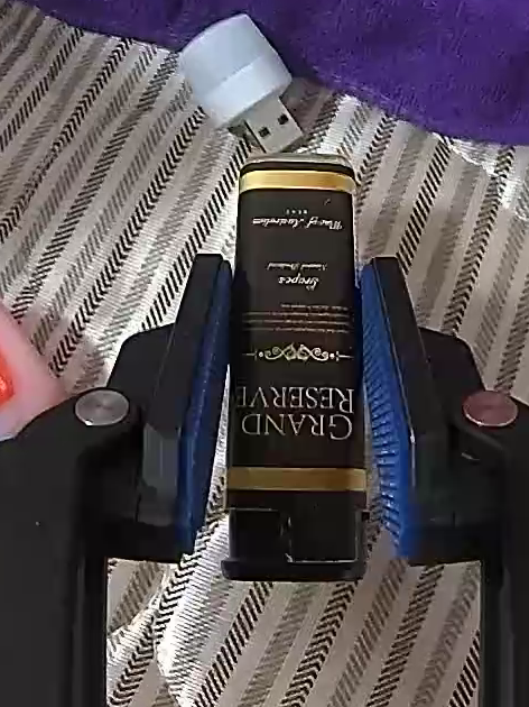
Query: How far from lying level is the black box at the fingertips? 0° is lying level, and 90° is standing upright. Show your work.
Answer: Ends: upper (295, 154); lower (296, 582)
Axis, lower to upper (right, down, forward): (0.02, -0.98, 0.19)
Up: (-0.06, -0.23, -0.97)
Result: 2 degrees.
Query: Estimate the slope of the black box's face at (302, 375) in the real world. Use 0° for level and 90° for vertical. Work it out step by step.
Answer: Normal (right, down, forward): (-0.06, -0.20, -0.98)
Up: (-0.06, -0.23, -0.97)
Result: 2 degrees.
